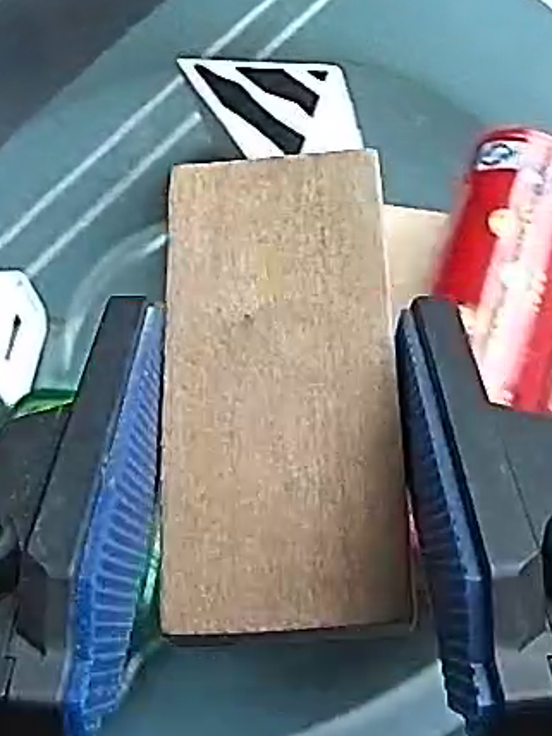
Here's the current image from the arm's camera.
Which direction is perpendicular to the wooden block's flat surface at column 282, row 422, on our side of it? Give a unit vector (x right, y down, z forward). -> x=-0.09, y=-0.36, z=-0.93
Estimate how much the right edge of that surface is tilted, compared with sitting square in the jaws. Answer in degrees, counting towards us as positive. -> 5
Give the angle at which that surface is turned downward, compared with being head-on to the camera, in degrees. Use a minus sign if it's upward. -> -18
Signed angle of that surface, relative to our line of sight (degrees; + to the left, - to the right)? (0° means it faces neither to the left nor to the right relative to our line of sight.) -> 5
